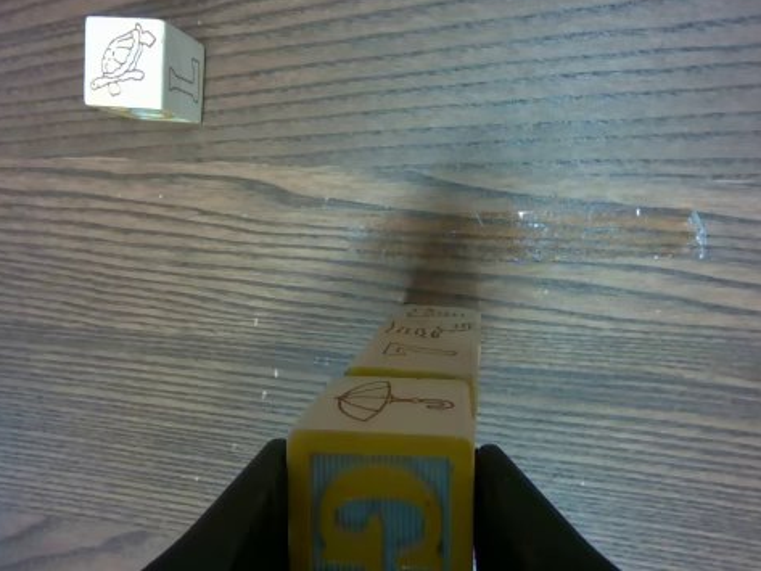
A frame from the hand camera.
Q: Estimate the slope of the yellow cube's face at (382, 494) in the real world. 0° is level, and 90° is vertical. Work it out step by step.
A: Normal (right, down, forward): x=-0.14, y=0.01, z=-0.99
Up: x=-0.18, y=0.12, z=-0.98
Result: 6°
